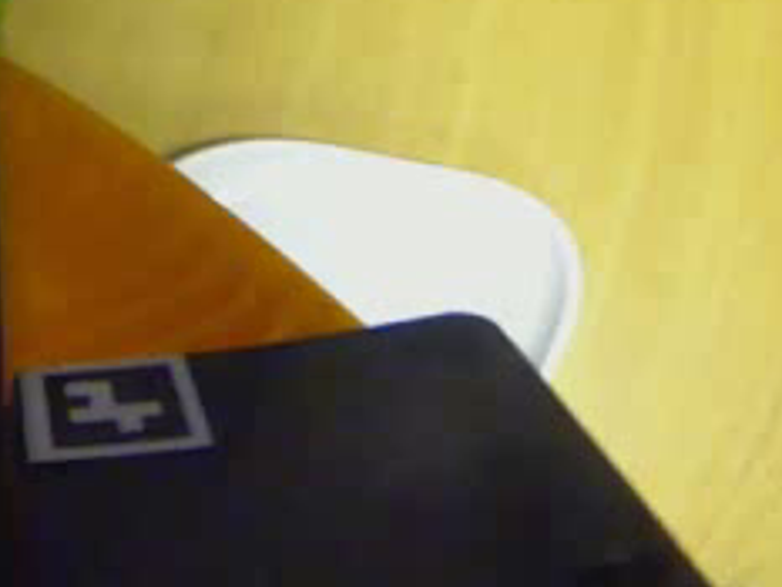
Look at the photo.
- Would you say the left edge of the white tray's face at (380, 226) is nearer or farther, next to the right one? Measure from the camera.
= nearer
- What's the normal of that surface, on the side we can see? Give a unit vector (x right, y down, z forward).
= [0.19, 0.12, -0.97]
